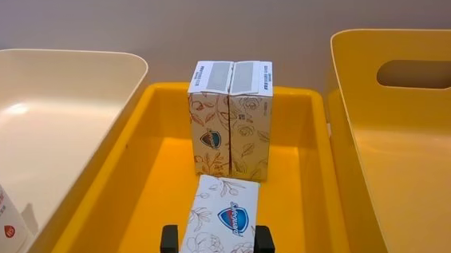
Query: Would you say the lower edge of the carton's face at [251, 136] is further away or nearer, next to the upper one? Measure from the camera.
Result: further away
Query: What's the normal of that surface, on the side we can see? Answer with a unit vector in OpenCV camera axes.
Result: x=-0.12, y=0.60, z=-0.79
